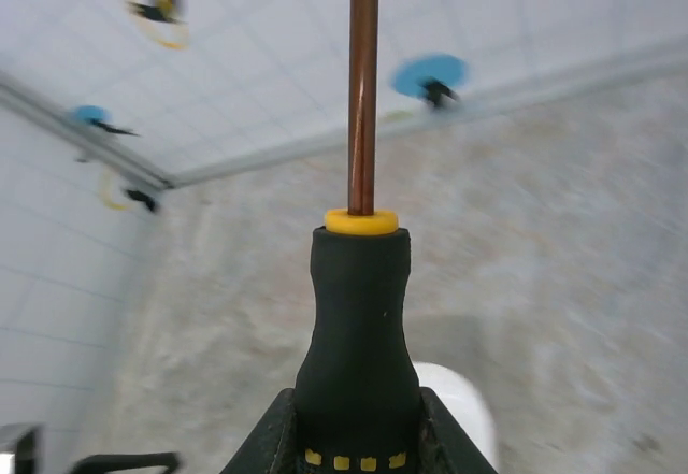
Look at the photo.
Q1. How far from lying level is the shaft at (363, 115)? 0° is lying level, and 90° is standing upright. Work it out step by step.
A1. Ends: lower (361, 215); upper (365, 0)
Axis, upper to lower (right, down, forward): [-0.02, 1.00, -0.05]
Up: [-0.54, -0.41, -0.74]
Result: 21°

